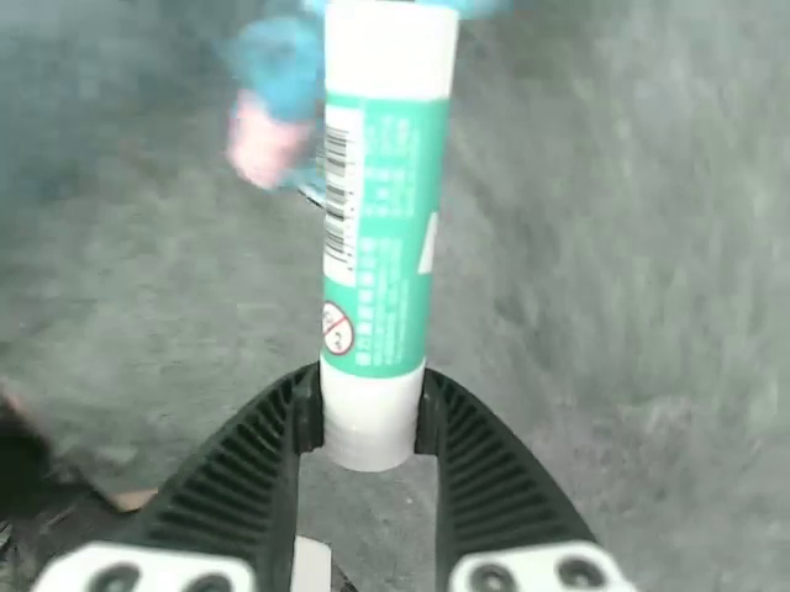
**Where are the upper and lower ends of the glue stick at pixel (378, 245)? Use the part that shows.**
(392, 0) and (366, 471)

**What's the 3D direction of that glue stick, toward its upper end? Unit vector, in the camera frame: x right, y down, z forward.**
x=0.07, y=-0.90, z=-0.43

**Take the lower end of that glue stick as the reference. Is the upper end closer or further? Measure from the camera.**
Closer.

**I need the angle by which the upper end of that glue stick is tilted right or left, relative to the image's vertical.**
Right by 3 deg.

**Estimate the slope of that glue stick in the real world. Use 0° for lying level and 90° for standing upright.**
17 deg.

